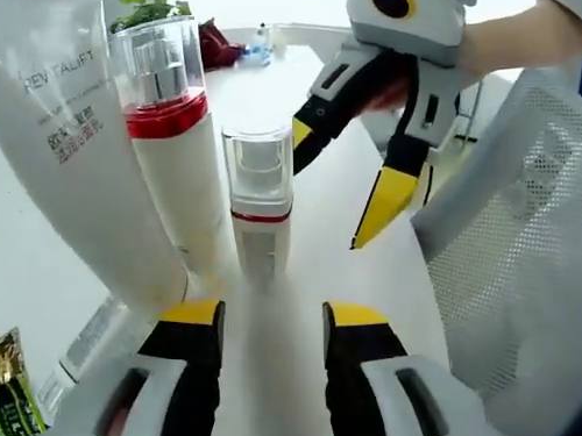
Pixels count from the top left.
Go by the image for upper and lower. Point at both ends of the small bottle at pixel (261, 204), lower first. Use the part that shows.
(264, 283) and (258, 125)
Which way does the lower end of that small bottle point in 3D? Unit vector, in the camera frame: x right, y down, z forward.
(-0.05, 0.76, 0.65)
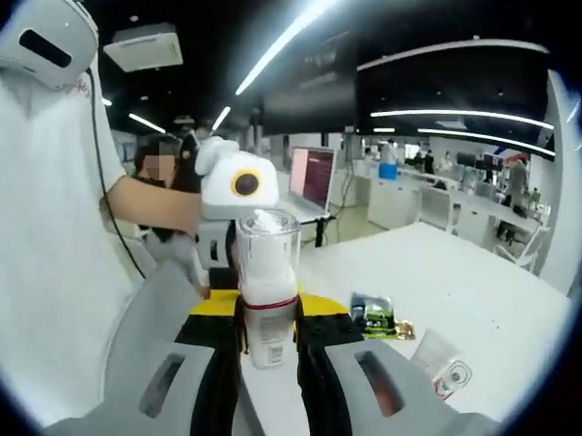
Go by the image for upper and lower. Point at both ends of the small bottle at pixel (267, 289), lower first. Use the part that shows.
(269, 367) and (265, 209)
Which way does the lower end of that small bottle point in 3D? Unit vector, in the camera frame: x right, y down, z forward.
(0.00, 0.98, 0.21)
